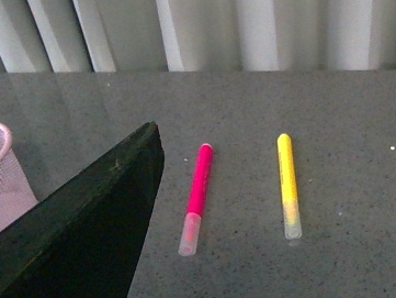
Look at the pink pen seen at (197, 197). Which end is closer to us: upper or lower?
Lower.

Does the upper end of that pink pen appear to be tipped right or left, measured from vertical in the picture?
Right.

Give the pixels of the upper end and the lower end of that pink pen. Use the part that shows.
(208, 143) and (186, 256)

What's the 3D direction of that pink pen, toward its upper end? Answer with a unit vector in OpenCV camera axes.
x=0.14, y=-0.72, z=0.68

